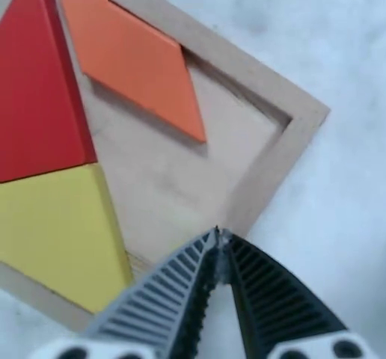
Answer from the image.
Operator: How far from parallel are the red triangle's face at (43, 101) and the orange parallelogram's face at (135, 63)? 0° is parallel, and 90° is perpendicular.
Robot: 1 degree.
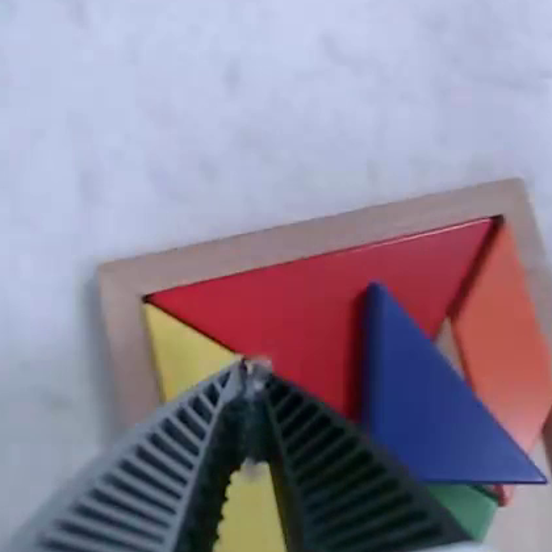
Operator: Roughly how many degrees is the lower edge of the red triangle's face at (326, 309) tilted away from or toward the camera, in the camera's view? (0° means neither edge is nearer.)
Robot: Toward the camera by 7 degrees.
